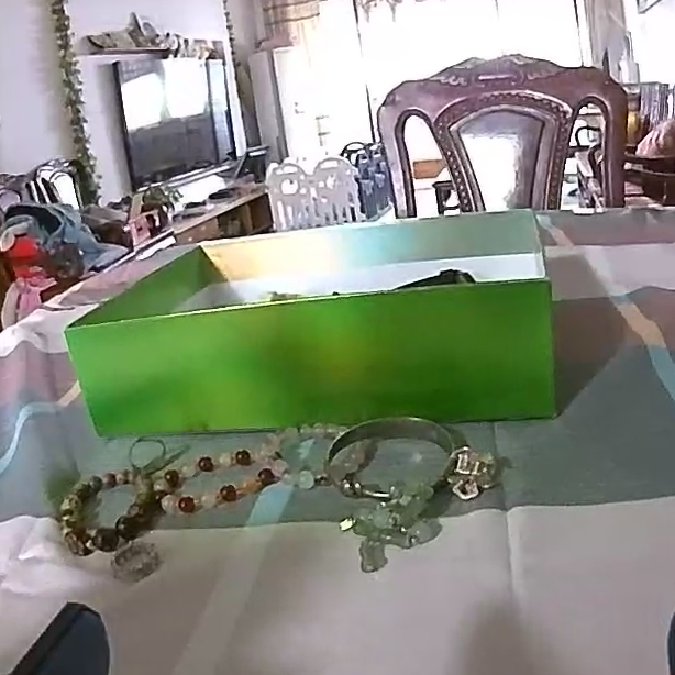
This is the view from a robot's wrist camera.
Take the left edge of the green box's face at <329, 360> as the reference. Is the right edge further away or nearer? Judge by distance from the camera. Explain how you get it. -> Normal (right, down, forward): (-0.22, 0.37, -0.90)
Result: Nearer
